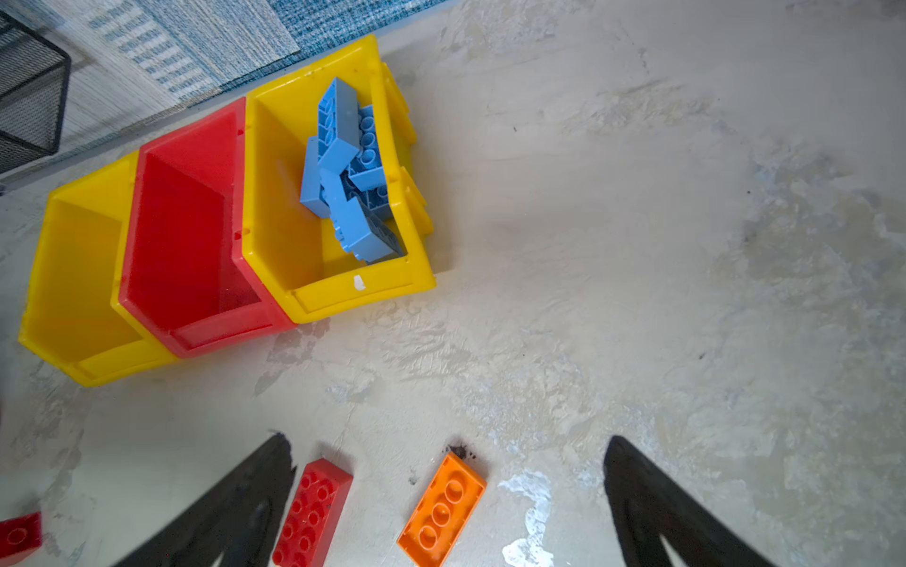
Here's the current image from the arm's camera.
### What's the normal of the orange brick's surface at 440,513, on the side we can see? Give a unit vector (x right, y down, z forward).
x=-0.24, y=-0.19, z=-0.95

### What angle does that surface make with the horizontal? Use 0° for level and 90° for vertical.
3 deg.

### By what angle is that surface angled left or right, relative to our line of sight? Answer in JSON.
{"direction": "left", "degrees": 17}

